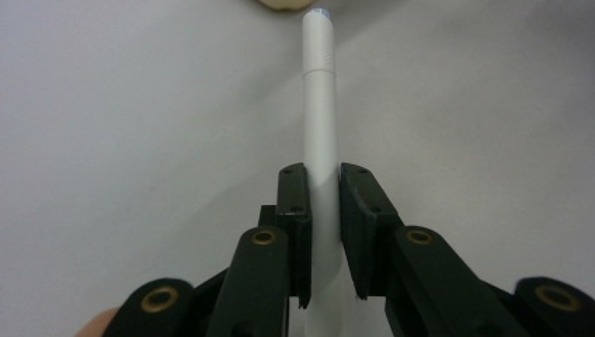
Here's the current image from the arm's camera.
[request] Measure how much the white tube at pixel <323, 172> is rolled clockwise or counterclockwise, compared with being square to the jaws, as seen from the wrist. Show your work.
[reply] Ends: upper <315, 10>; lower <330, 336>
Axis, lower to upper (right, down, forward): (-0.03, -0.98, 0.20)
Fingers: (0.00, -0.30, 0.95)
Result: 2 degrees CCW
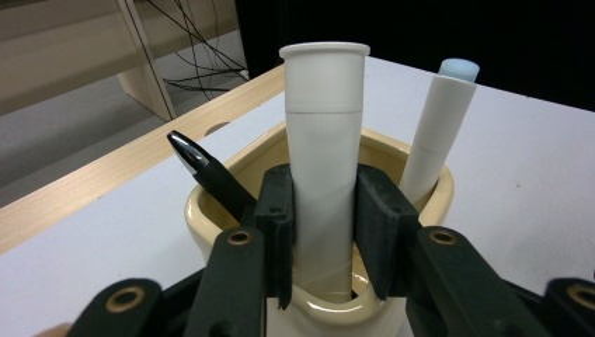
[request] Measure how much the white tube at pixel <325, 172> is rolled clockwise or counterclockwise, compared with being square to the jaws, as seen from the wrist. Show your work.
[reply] Ends: upper <327, 43>; lower <322, 301>
Axis, lower to upper (right, down, forward): (0.00, -0.97, -0.22)
Fingers: (0.00, -0.30, 0.95)
Result: 0 degrees
